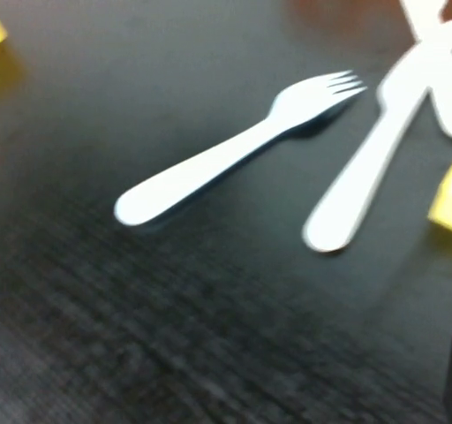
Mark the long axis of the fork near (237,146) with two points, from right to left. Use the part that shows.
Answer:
(355,69) and (119,222)
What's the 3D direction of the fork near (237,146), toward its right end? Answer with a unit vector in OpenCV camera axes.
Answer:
[0.83, -0.55, 0.09]
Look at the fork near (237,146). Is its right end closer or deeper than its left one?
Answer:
Deeper
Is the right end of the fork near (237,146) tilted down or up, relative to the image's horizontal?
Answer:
Up
